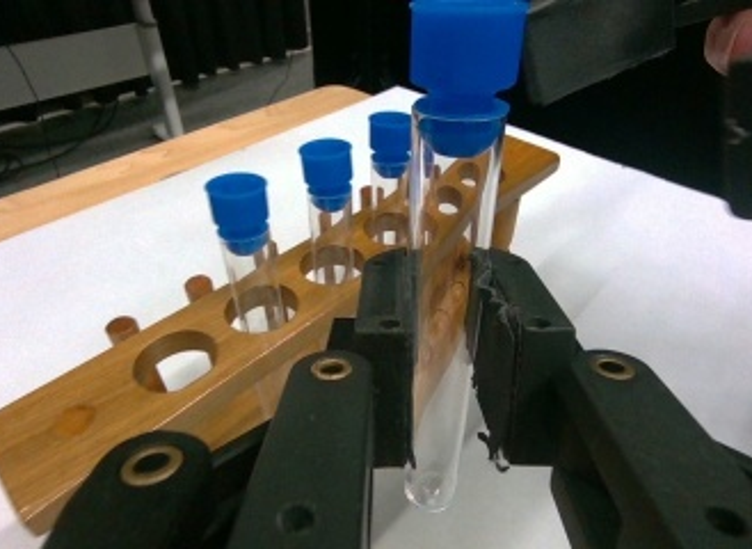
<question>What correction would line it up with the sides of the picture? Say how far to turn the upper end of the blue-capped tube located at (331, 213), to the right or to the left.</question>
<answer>turn it 2° to the right</answer>
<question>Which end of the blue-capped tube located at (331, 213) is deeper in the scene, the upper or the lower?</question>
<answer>the lower end</answer>
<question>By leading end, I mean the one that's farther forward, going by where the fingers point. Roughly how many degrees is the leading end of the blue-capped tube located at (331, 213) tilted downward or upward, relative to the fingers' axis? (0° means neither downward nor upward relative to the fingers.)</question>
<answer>69° downward</answer>
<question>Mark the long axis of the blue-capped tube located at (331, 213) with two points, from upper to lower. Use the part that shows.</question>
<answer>(328, 140) and (334, 284)</answer>
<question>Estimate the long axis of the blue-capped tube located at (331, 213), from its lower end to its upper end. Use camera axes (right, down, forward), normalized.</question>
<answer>[0.02, -0.78, -0.63]</answer>
